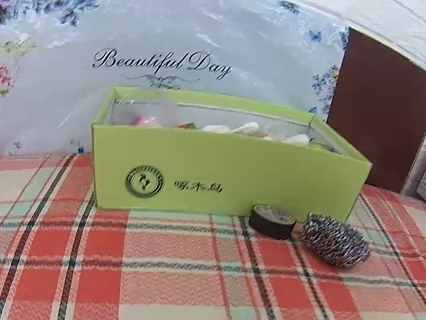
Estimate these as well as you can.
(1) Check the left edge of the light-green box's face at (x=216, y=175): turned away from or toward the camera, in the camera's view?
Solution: toward
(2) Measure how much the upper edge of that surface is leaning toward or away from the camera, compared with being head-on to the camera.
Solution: toward by 30 deg
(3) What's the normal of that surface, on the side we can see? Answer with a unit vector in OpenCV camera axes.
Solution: (0.14, 0.45, -0.88)
